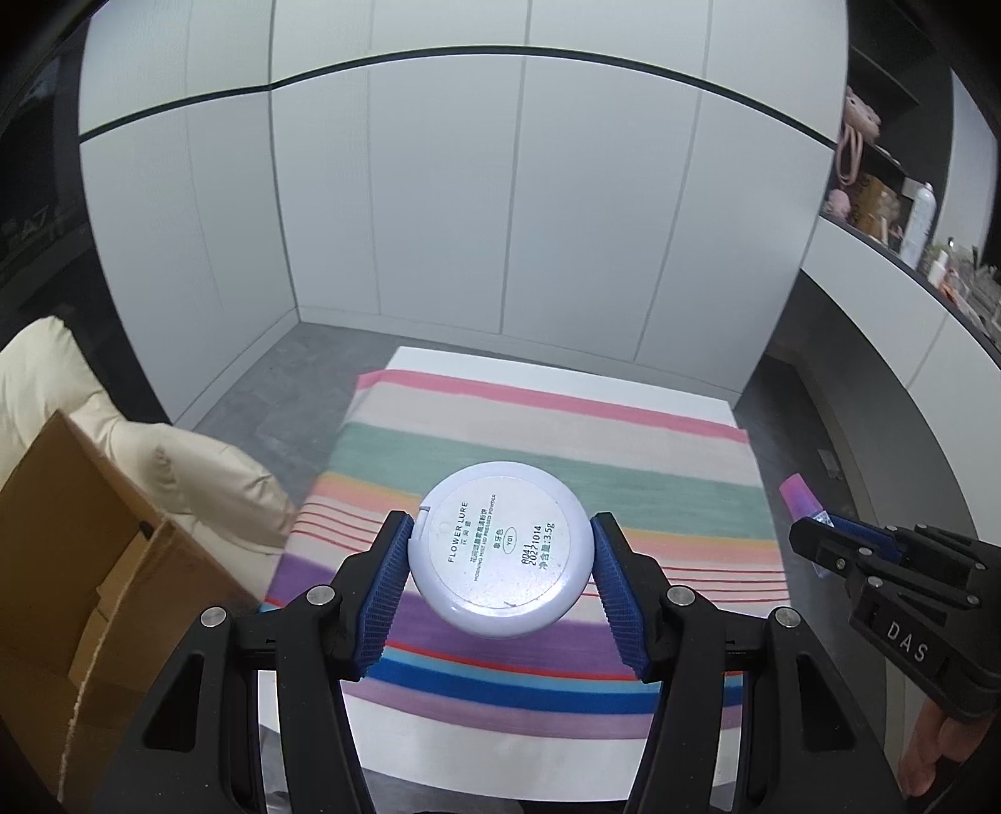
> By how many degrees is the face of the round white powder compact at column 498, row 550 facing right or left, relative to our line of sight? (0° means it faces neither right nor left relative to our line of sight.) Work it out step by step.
Normal (right, down, forward): (0.01, -0.61, -0.79)
Result: 0°
